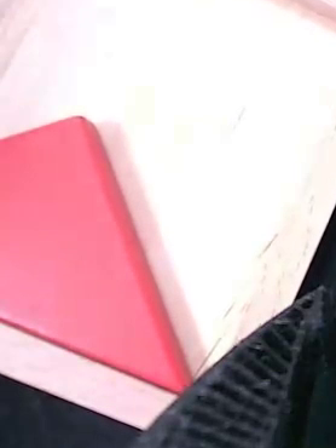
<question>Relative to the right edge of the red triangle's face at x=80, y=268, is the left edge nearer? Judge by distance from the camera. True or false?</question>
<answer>False.</answer>
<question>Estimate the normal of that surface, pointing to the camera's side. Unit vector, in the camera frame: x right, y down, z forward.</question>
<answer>[-0.24, -0.08, -0.97]</answer>
